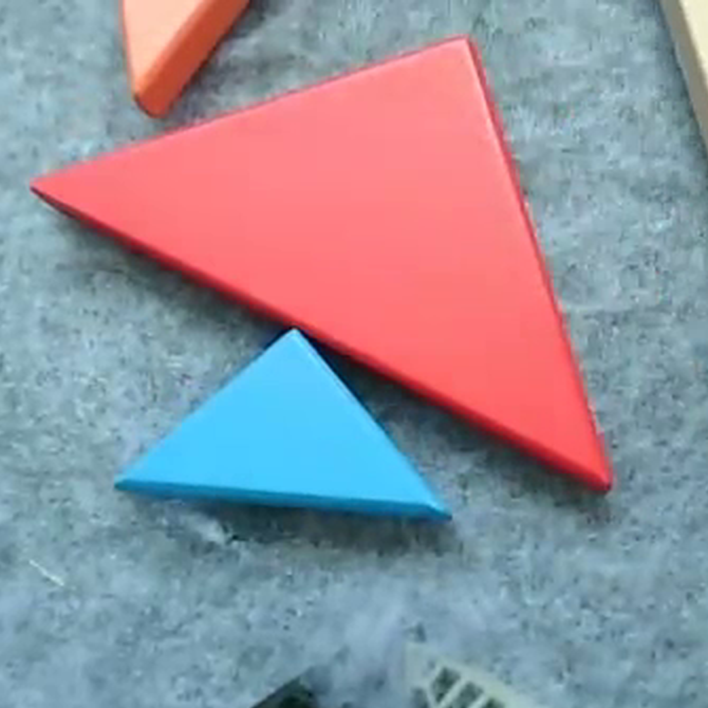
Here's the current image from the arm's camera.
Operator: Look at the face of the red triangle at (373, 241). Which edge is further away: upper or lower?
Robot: upper
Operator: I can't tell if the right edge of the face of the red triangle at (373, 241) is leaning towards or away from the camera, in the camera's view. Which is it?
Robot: towards
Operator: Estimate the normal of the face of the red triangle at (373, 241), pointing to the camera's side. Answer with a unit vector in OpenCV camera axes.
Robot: x=-0.19, y=-0.27, z=-0.94
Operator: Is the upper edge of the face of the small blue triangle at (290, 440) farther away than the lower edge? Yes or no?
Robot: yes
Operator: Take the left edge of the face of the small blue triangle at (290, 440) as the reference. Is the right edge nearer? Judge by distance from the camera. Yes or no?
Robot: yes
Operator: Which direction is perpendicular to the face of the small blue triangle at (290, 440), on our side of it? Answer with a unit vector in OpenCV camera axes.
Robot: x=-0.20, y=-0.25, z=-0.95
